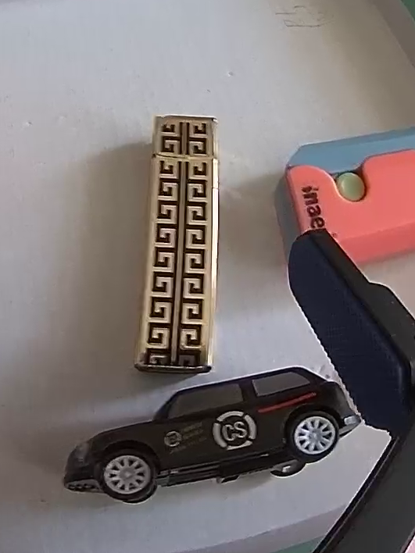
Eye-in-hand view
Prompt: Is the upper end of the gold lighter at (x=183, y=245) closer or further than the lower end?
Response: Further.

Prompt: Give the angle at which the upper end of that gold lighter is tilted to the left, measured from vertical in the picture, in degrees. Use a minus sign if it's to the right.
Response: -3

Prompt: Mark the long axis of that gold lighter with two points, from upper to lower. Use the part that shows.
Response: (x=187, y=116) and (x=175, y=373)

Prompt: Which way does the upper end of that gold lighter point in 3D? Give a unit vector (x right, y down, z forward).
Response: x=0.02, y=-0.97, z=0.23

